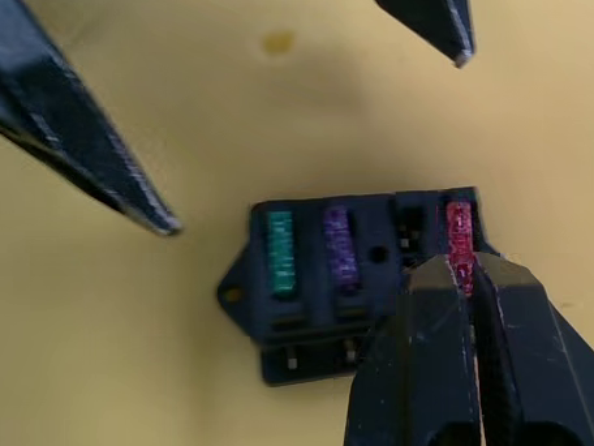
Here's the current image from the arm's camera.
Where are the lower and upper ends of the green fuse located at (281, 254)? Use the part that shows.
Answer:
(283, 297) and (279, 211)
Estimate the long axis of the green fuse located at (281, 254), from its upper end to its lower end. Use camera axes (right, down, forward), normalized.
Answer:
x=0.06, y=0.91, z=-0.42
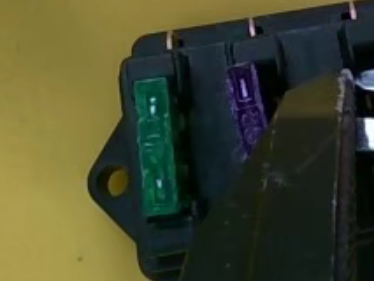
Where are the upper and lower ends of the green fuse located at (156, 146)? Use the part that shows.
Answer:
(150, 79) and (162, 215)
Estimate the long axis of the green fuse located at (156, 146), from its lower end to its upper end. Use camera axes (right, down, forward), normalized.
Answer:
x=-0.11, y=-0.99, z=0.11
